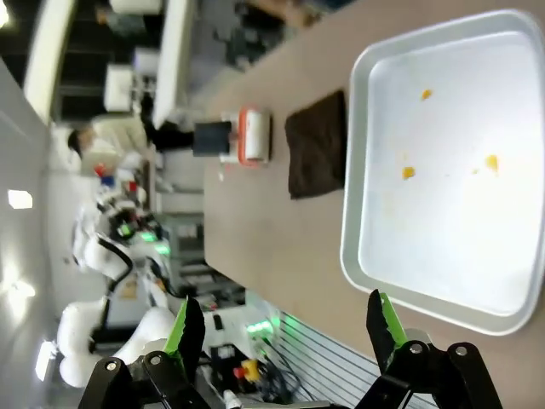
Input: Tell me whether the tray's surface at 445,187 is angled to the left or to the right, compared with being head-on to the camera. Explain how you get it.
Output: Normal (right, down, forward): (-0.86, -0.01, -0.51)
Result: To the left
